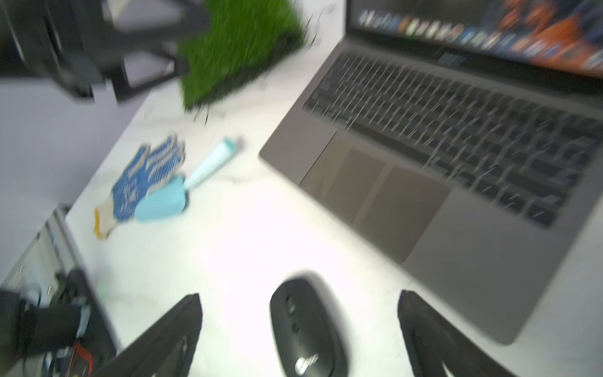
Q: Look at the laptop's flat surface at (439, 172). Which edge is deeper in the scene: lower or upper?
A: The upper edge.
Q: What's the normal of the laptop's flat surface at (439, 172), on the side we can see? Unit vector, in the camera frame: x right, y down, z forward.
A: (-0.38, -0.29, -0.88)
